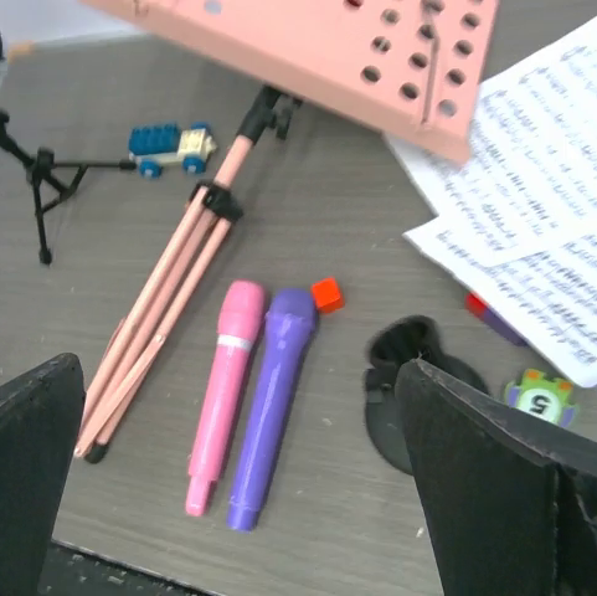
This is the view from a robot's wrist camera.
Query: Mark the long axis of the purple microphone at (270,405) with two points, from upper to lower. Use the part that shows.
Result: (297,287) and (240,531)
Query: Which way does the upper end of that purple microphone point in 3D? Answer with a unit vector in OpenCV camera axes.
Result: [0.22, -0.95, 0.21]
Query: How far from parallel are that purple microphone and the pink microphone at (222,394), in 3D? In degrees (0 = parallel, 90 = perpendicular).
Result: 1°
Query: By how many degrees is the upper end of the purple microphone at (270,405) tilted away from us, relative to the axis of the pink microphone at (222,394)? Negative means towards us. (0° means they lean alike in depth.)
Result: 0
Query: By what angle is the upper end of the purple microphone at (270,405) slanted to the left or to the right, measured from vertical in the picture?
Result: 13° right
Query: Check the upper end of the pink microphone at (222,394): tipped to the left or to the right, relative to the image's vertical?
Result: Right
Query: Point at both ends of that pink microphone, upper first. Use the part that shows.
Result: (249,281) and (193,515)
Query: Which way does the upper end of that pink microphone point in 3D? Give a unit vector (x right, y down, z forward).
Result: [0.21, -0.95, 0.21]
